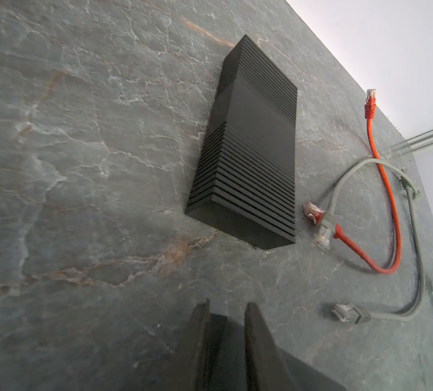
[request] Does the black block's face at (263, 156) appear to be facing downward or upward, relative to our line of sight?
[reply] Upward.
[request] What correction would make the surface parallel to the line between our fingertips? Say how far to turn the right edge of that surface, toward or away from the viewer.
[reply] Turn it 36° toward the viewer.
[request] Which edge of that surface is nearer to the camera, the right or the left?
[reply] The left edge.
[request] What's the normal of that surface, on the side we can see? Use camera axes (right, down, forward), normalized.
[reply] x=0.57, y=-0.29, z=-0.76
